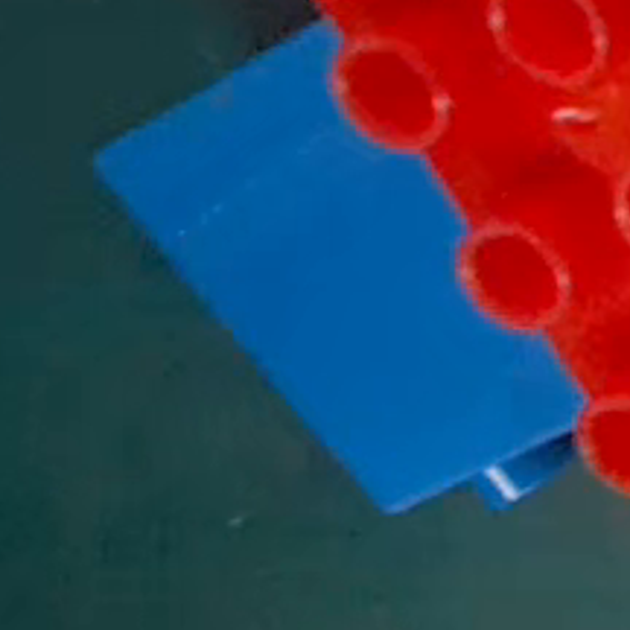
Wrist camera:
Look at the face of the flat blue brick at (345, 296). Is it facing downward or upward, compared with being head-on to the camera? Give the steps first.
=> Normal (right, down, forward): (-0.64, 0.51, -0.57)
Result: down
